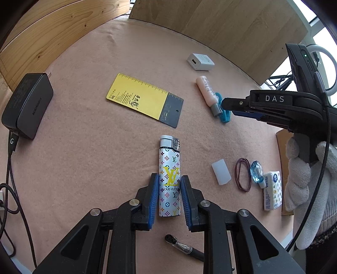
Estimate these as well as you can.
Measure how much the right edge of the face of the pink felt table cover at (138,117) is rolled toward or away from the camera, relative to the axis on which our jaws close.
Away by 21 degrees.
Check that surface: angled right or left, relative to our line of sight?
Right.
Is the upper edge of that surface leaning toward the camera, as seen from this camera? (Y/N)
N
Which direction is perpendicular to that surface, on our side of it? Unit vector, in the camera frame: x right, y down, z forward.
x=0.37, y=-0.37, z=-0.85
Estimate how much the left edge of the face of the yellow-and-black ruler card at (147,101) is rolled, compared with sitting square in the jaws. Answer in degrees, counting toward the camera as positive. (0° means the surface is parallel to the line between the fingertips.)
22
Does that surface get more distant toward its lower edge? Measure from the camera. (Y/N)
N
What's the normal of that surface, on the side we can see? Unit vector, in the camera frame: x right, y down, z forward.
x=0.39, y=-0.37, z=-0.85
